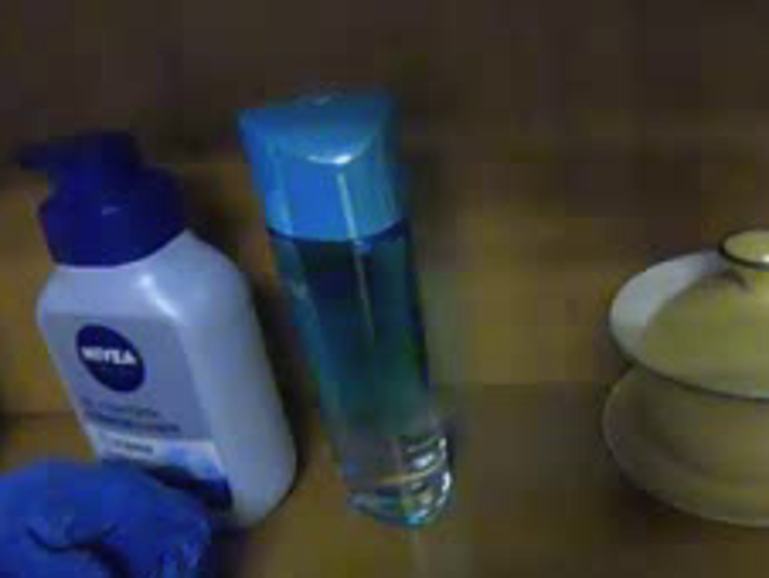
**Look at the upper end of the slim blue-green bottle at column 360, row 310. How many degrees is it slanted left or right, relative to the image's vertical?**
14 degrees left

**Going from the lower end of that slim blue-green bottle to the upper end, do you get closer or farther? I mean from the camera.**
Closer

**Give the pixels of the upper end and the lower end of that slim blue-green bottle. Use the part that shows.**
column 310, row 97 and column 418, row 525

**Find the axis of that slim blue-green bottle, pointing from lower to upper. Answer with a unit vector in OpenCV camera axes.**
(-0.17, -0.82, -0.55)

